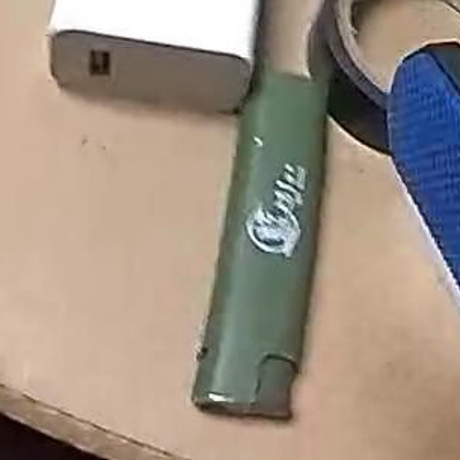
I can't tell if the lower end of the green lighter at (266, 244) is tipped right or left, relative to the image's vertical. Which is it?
left
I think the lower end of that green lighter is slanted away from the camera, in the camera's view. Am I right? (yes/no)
no
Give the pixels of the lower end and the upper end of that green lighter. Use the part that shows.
(237, 414) and (287, 70)
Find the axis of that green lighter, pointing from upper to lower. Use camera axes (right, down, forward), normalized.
x=-0.12, y=0.93, z=-0.34
